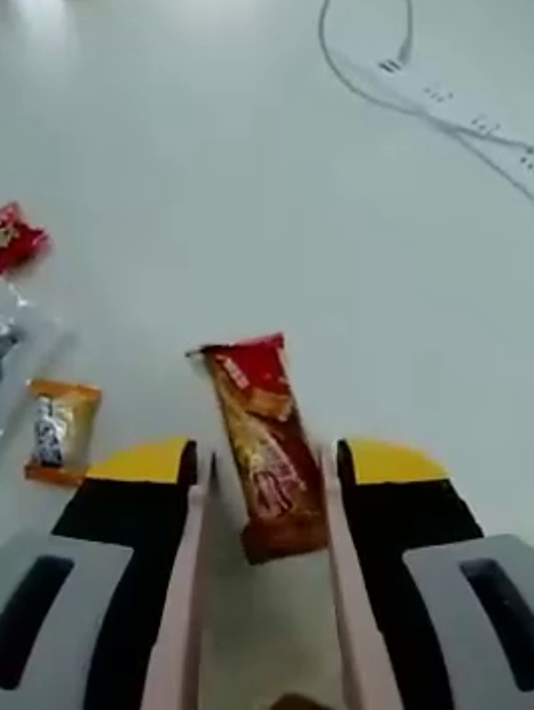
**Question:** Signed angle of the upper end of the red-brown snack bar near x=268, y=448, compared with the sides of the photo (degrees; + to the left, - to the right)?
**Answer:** 14

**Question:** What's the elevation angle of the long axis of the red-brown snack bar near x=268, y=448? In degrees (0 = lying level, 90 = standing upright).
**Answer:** 1 degree

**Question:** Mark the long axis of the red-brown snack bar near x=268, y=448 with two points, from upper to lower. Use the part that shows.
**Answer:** x=242, y=338 and x=297, y=555

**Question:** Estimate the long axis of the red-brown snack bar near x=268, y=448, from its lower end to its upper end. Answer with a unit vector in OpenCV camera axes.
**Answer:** [-0.23, -0.92, 0.32]

